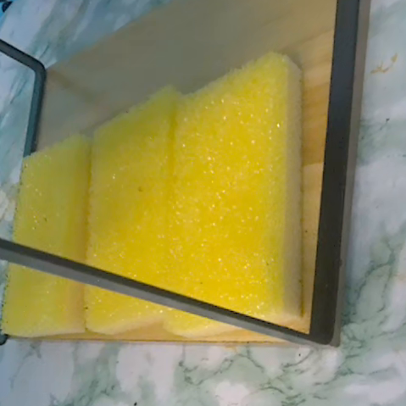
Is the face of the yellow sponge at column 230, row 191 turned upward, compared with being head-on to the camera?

yes

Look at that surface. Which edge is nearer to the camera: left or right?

right

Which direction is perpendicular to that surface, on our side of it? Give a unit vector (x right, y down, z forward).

x=-0.69, y=-0.33, z=-0.65

